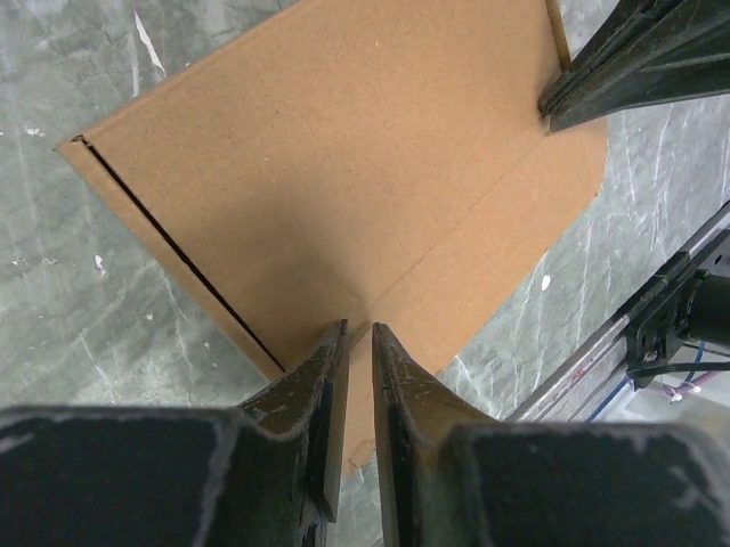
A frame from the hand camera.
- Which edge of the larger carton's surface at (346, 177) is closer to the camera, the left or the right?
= left
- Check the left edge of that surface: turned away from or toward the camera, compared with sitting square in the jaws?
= toward
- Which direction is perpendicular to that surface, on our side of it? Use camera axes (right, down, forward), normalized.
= [0.55, 0.17, -0.82]
